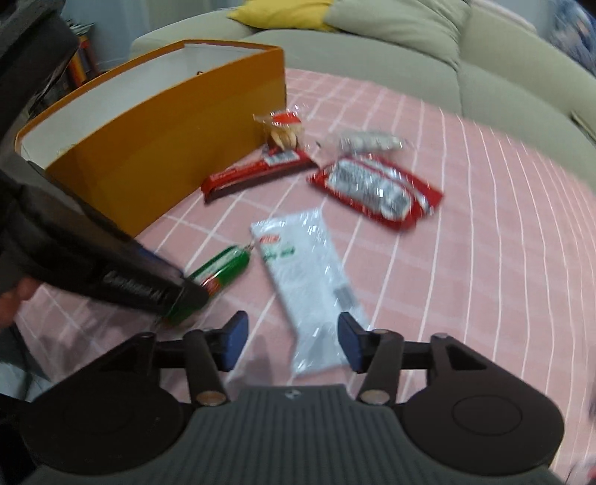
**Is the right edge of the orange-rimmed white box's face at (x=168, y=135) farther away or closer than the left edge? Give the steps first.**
Normal (right, down, forward): x=0.77, y=0.51, z=-0.38
Result: Farther away

